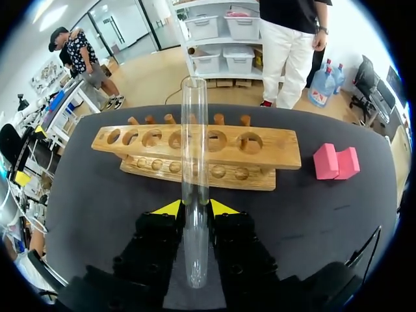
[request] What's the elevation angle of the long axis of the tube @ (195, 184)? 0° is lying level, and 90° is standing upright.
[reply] 16°
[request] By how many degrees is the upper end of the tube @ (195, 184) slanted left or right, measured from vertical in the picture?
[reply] left by 1°
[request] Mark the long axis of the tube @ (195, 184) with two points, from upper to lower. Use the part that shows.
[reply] (194, 77) and (198, 288)
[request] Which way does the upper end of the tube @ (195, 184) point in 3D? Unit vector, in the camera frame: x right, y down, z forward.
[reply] (-0.03, -0.98, 0.17)
